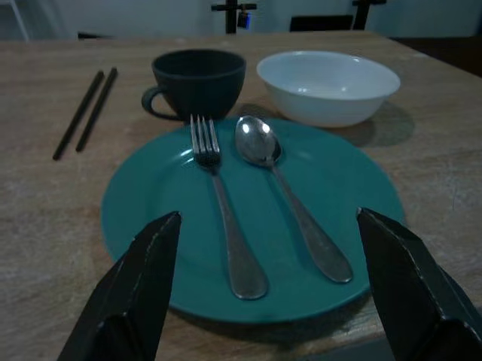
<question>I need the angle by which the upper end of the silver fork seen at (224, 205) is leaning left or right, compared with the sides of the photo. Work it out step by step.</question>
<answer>Ends: upper (197, 113); lower (253, 299)
Result: Left by 17 degrees.</answer>
